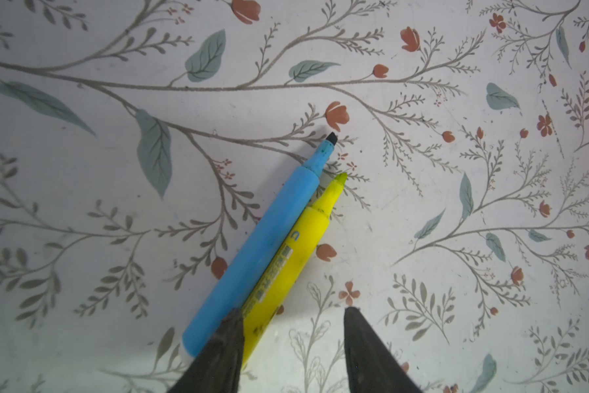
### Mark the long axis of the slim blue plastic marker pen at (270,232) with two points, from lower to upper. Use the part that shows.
(189,355) and (335,134)

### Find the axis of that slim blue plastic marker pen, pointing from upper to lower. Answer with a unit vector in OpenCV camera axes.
[-0.57, 0.81, -0.16]

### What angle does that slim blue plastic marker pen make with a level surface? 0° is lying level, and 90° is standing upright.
0 degrees

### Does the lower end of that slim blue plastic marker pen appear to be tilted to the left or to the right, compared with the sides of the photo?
Left

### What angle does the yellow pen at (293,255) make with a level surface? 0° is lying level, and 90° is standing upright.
3 degrees

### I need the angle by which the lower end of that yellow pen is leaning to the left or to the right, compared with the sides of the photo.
Left by 32 degrees

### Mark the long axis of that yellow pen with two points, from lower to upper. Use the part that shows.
(231,356) and (344,172)

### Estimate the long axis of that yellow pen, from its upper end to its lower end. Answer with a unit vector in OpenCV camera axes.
[-0.56, 0.80, -0.21]

